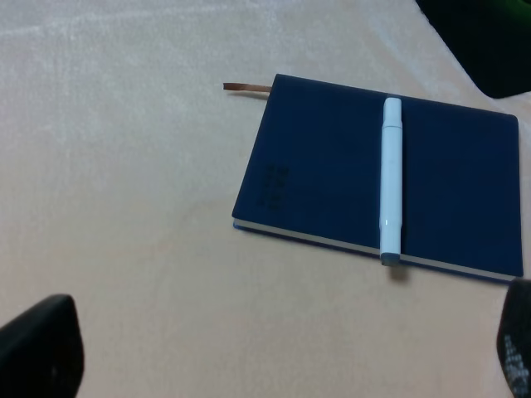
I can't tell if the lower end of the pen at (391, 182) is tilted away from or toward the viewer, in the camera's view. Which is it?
toward
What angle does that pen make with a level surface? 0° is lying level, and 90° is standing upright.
0°
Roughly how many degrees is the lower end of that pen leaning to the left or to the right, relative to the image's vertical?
left by 1°
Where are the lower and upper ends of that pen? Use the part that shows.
(389, 265) and (393, 98)
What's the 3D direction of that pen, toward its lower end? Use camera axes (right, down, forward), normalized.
(-0.14, 0.85, -0.51)
